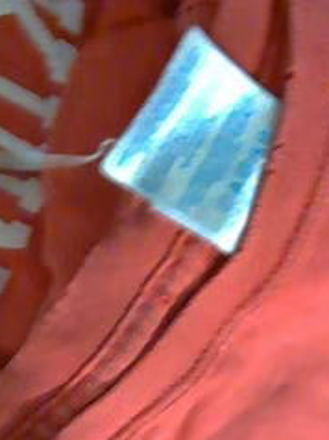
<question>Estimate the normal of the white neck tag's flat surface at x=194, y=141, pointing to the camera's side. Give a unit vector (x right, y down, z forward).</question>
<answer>x=0.31, y=-0.01, z=-0.95</answer>
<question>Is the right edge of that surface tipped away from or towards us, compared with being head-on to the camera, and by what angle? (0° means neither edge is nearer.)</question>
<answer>21° away</answer>
